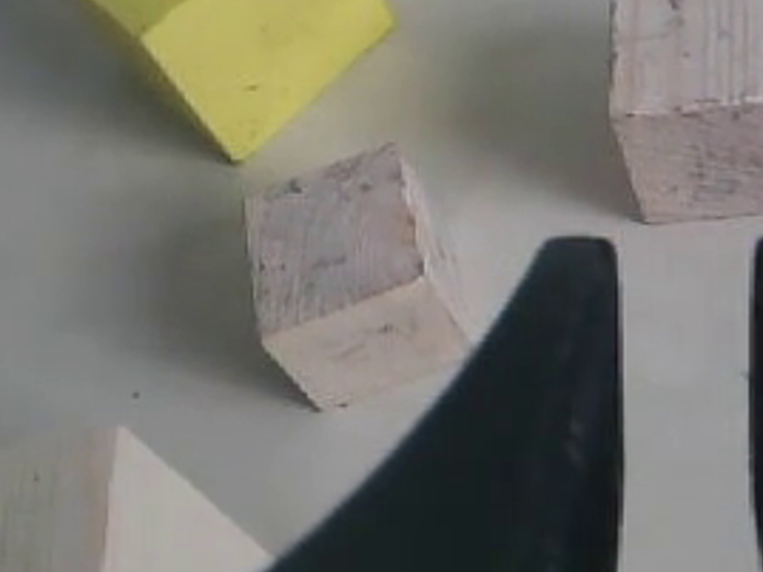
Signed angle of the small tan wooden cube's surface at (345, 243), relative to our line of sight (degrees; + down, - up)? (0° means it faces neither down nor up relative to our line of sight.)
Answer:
-31
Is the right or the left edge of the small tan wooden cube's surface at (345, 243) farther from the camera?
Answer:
left
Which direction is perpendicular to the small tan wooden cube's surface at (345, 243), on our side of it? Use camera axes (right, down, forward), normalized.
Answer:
[-0.35, -0.45, -0.82]
